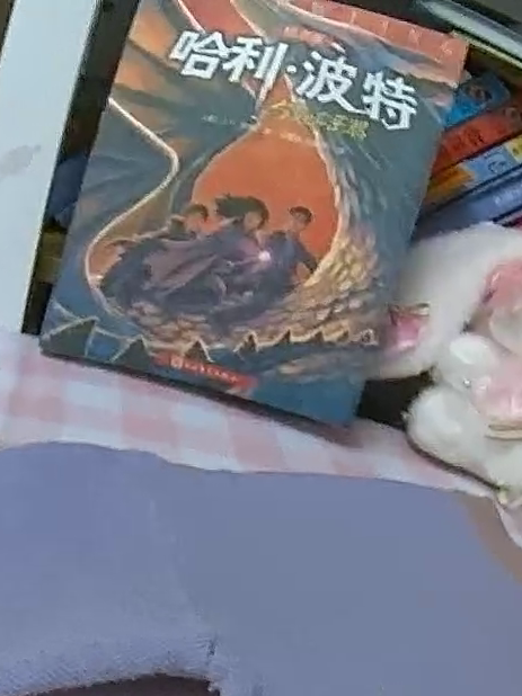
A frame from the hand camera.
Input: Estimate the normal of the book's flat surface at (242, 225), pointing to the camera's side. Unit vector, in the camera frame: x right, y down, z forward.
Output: x=-0.04, y=0.00, z=-1.00
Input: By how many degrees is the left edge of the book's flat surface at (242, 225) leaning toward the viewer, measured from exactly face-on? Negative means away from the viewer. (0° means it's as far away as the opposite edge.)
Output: -4
